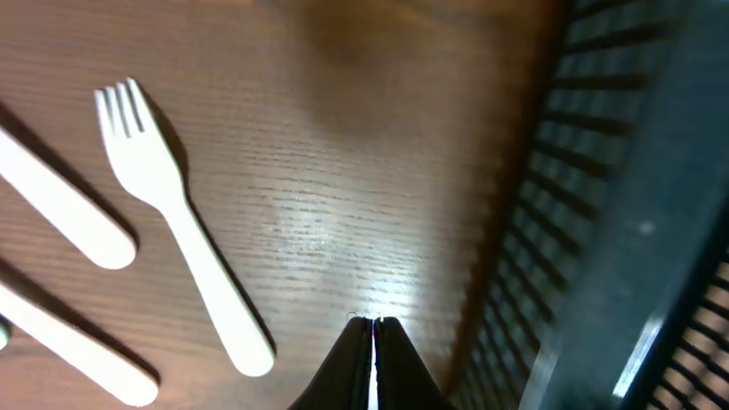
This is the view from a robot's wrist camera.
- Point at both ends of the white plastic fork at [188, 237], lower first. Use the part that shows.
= [264, 373] and [104, 86]
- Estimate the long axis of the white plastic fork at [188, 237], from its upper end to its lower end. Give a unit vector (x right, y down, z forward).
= x=0.32, y=0.89, z=0.33
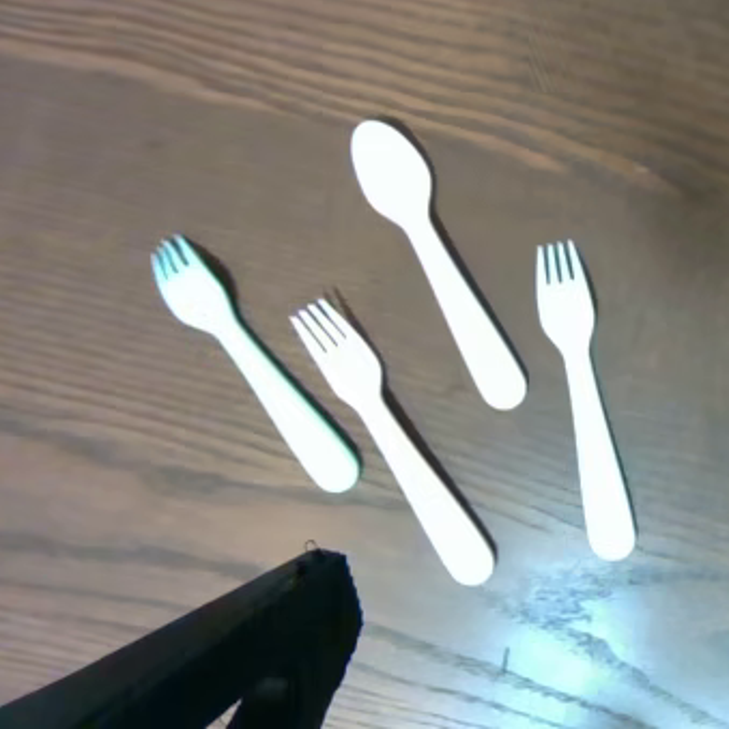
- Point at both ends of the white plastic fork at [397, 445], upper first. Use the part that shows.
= [310, 304] and [482, 582]
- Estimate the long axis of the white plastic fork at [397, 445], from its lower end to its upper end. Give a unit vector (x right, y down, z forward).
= x=-0.48, y=-0.84, z=0.27
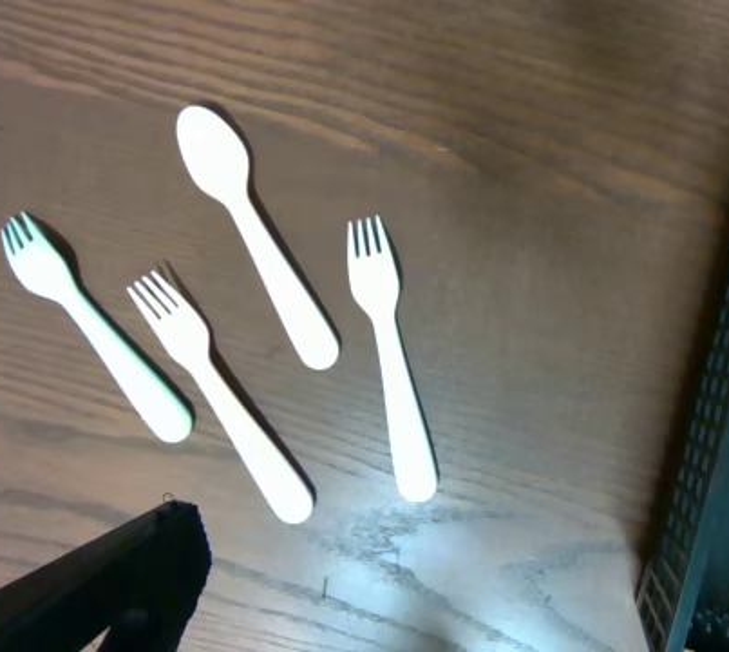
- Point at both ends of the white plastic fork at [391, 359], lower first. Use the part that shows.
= [421, 501] and [362, 219]
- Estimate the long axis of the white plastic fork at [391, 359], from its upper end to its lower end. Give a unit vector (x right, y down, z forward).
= x=0.20, y=0.98, z=-0.01
